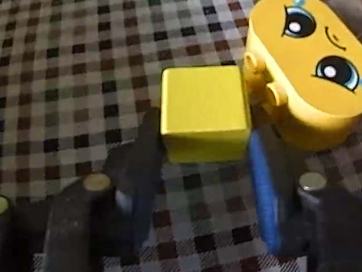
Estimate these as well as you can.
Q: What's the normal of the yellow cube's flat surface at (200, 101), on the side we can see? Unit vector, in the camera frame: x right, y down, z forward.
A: (-0.09, -0.35, -0.93)
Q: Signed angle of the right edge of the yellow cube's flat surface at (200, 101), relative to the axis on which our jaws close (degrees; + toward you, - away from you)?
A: 2
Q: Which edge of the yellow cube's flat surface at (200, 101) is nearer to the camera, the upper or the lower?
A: lower
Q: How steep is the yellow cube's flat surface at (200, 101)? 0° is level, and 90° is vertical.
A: 4 deg
